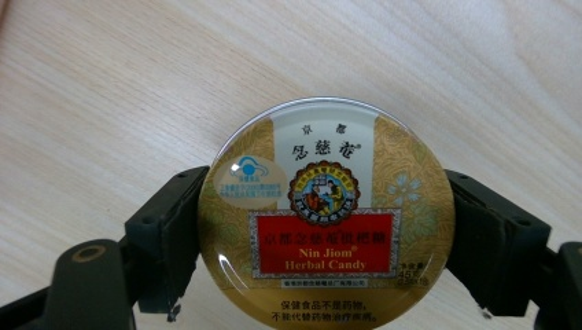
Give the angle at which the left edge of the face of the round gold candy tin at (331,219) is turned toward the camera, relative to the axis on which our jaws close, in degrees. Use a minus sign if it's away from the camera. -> -2
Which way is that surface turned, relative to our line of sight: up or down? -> down
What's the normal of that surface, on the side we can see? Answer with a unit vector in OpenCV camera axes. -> (-0.03, 0.19, -0.98)
